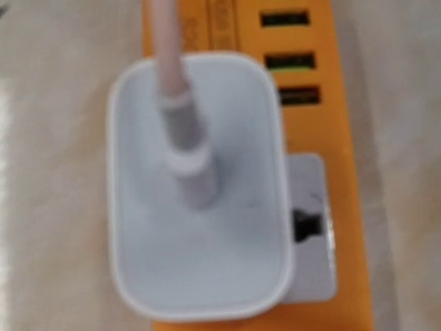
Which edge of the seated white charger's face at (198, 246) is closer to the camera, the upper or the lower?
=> The lower edge
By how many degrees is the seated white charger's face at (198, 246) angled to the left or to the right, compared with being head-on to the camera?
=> 2 degrees to the left
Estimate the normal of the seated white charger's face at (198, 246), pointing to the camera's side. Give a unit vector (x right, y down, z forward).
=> [0.00, -0.28, -0.96]
